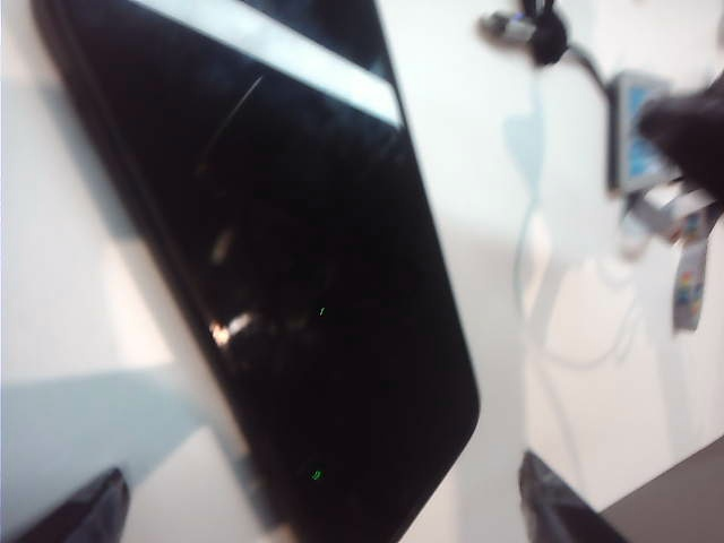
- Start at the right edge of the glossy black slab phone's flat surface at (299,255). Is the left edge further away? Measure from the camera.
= No.
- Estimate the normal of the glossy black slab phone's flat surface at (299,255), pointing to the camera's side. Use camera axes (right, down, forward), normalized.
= (0.73, 0.06, -0.68)
